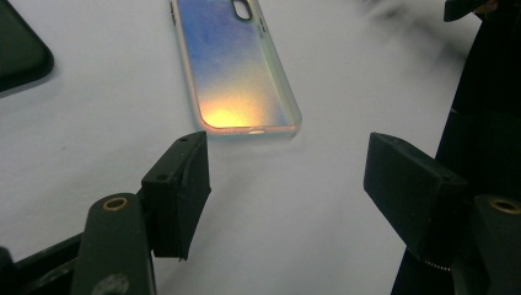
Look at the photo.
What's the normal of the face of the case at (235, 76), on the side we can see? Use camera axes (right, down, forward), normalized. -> [0.35, -0.44, -0.82]
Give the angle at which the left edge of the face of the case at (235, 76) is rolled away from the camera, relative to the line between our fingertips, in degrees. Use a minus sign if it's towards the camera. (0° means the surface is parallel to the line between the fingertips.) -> -21
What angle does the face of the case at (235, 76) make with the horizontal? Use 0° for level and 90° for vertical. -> 0°
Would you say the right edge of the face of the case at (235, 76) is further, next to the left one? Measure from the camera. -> yep
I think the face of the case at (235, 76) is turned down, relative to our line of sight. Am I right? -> nope
